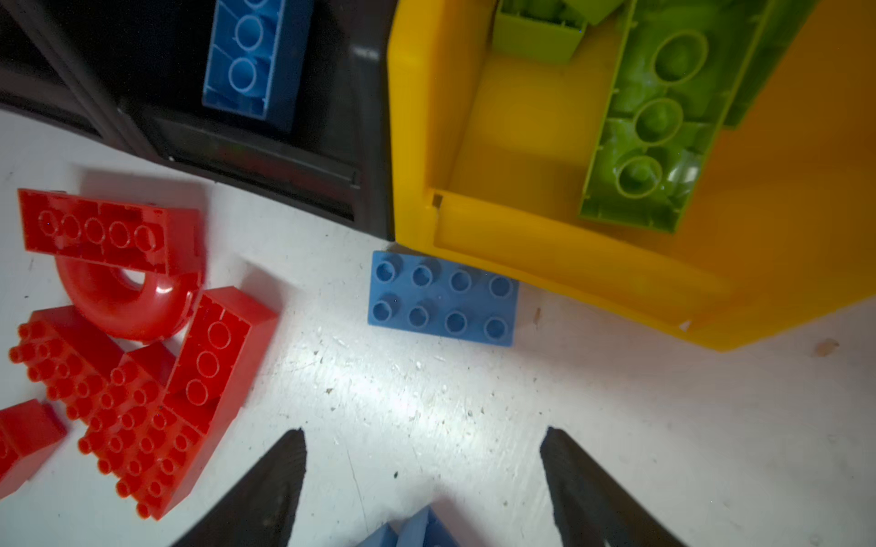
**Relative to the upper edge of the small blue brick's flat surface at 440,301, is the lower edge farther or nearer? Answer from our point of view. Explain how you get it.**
Normal (right, down, forward): [-0.14, 0.11, -0.98]
Result: farther

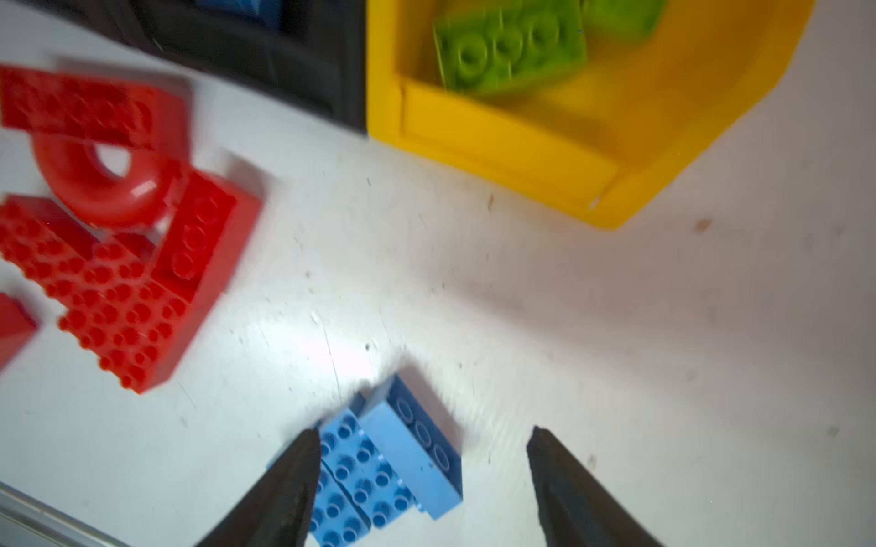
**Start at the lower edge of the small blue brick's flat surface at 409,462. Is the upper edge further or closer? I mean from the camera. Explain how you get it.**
Normal (right, down, forward): [-0.02, 0.13, -0.99]
Result: closer

